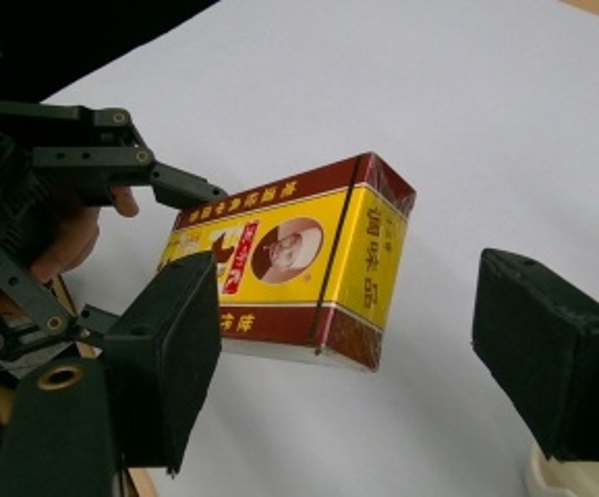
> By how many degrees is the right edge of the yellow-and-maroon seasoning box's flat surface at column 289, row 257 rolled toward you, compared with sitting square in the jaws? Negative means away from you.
42
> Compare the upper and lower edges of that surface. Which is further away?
The upper edge.
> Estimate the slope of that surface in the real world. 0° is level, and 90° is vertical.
31 degrees.
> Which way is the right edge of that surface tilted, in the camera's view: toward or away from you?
Toward me.
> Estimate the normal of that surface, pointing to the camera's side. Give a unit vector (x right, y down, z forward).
[-0.68, -0.41, -0.61]
